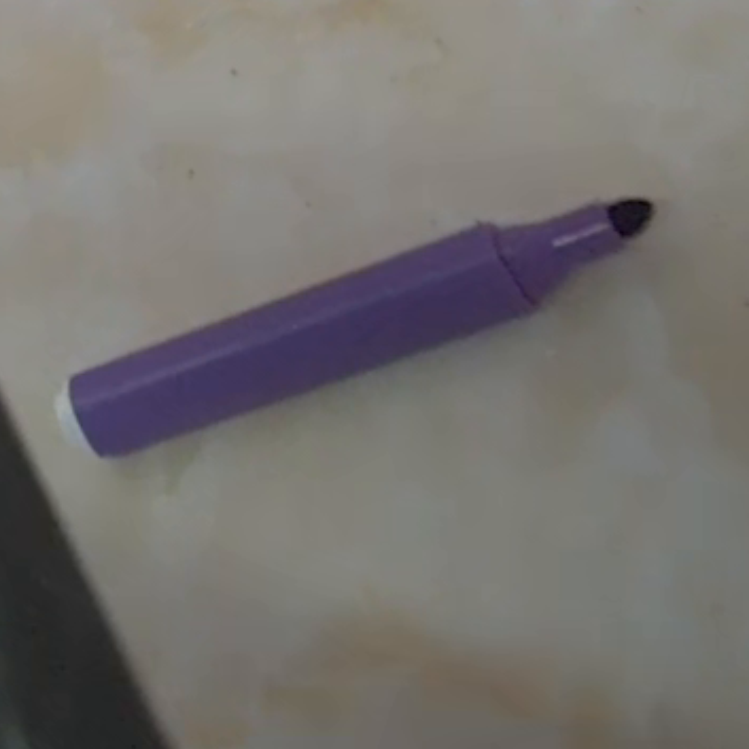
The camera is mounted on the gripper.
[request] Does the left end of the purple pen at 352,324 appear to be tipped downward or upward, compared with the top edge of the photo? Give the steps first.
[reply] Ends: left 70,427; right 656,212
Result: down
